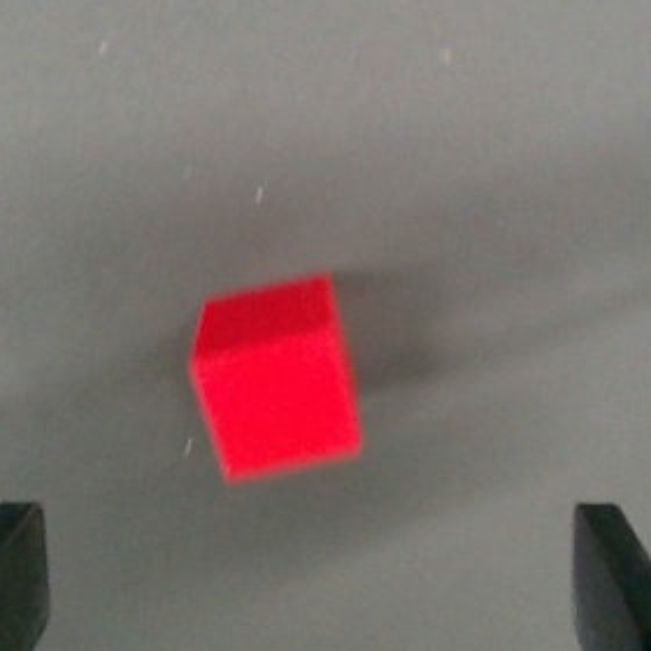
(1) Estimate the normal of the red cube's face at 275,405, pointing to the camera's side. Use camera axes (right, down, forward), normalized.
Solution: x=0.05, y=0.41, z=-0.91
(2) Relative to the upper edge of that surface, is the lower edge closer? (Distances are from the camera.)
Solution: no
